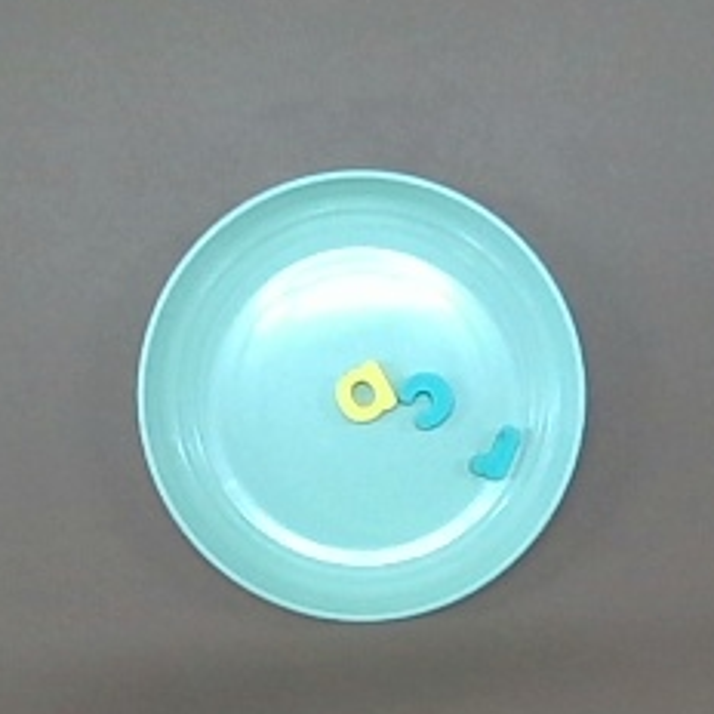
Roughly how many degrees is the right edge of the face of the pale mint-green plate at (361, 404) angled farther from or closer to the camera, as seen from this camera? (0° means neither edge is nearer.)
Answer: 0 degrees
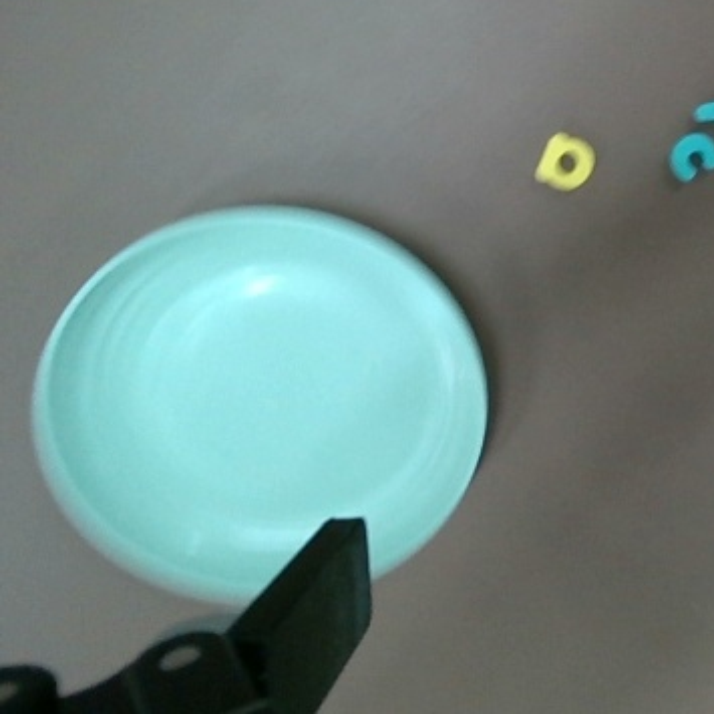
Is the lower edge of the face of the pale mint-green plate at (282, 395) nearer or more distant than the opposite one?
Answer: more distant
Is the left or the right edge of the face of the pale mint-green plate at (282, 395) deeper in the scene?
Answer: left
